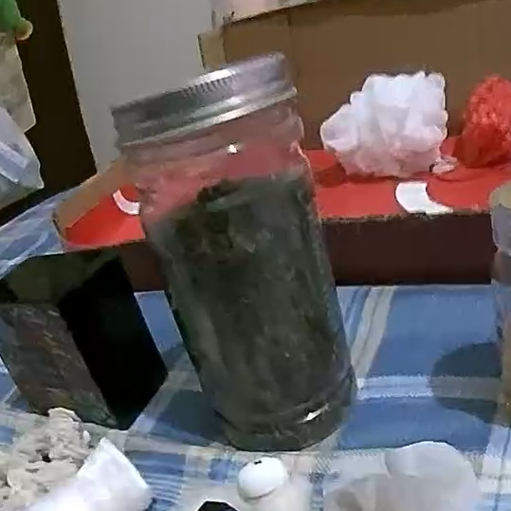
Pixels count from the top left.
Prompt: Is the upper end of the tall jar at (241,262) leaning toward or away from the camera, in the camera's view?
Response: Toward the camera

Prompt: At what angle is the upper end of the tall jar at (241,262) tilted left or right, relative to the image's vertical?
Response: Left by 15 degrees

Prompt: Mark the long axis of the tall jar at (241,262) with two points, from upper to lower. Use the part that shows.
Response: (198,70) and (300,450)

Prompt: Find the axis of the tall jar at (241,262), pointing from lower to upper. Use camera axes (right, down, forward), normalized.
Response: (-0.24, -0.90, -0.37)

